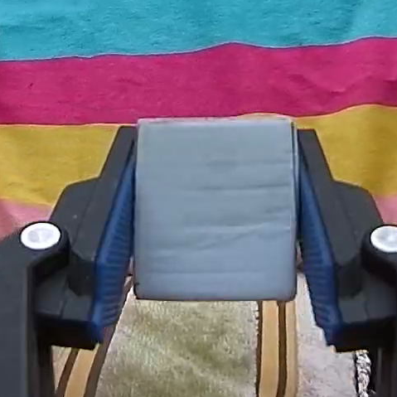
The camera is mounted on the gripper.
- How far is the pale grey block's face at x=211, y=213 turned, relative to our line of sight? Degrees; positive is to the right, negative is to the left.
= -6
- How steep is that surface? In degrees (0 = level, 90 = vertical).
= 17 deg
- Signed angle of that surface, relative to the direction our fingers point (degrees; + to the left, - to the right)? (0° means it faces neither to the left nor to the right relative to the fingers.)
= 7
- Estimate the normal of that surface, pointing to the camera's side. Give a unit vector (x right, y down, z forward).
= x=-0.14, y=-0.01, z=-0.99
